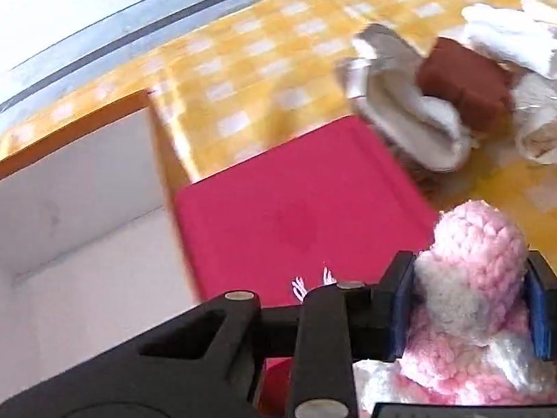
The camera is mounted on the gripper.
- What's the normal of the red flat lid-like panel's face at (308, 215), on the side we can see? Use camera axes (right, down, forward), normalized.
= x=-0.25, y=-0.59, z=-0.77
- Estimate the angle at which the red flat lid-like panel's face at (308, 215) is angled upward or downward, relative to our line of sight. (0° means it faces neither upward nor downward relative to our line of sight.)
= 36 degrees upward.
